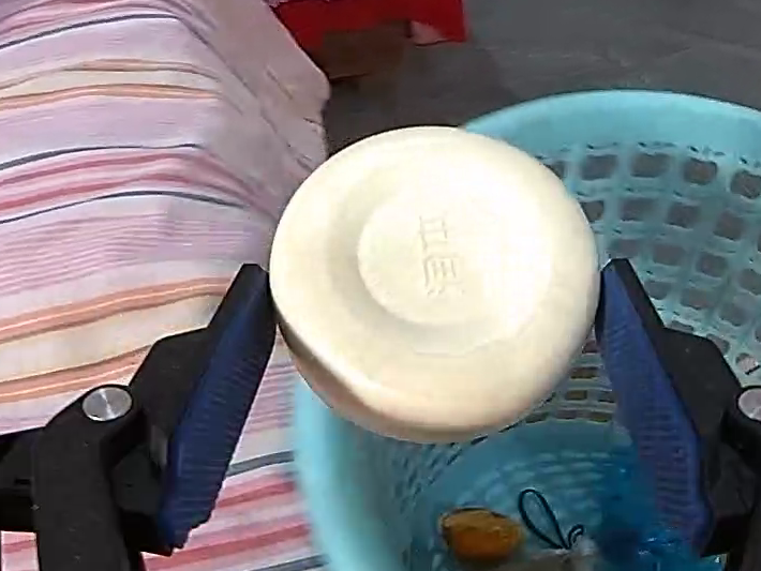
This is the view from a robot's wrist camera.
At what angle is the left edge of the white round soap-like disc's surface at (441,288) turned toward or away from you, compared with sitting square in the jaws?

1 deg toward me

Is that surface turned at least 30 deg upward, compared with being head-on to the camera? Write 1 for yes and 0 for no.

0

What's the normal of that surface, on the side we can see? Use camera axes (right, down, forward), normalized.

x=-0.04, y=-0.35, z=-0.94

